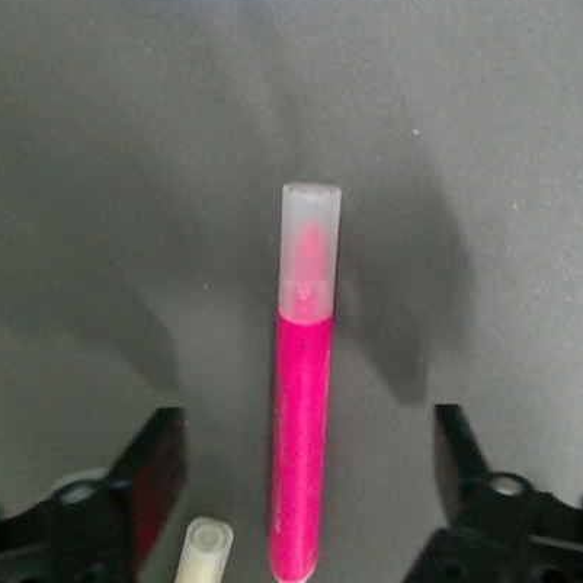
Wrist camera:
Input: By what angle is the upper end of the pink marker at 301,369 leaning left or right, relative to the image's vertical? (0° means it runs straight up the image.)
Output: right by 3°
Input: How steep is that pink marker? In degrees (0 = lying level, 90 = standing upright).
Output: 3°
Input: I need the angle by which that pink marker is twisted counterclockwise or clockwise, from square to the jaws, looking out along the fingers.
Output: clockwise by 5°
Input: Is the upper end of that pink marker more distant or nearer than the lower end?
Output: nearer
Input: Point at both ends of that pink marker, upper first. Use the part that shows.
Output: 311,183 and 291,582
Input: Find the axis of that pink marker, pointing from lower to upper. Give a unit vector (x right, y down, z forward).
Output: (0.04, -0.93, -0.36)
